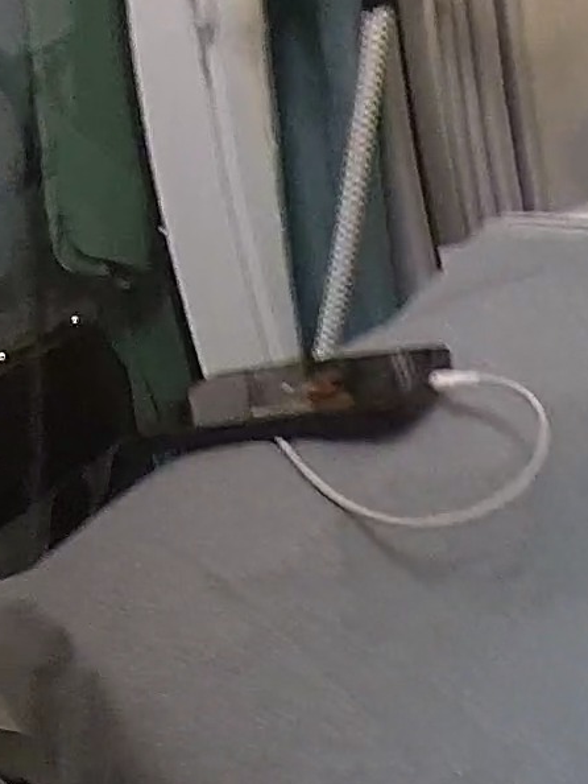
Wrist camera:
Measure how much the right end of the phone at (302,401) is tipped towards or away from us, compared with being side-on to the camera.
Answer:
towards us by 31 degrees
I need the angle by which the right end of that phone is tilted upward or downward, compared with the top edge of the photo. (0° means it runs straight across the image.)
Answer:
upward by 6 degrees
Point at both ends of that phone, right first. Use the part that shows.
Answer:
(450,389) and (156,419)
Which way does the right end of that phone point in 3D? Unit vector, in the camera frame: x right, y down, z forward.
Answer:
[0.86, -0.05, -0.51]
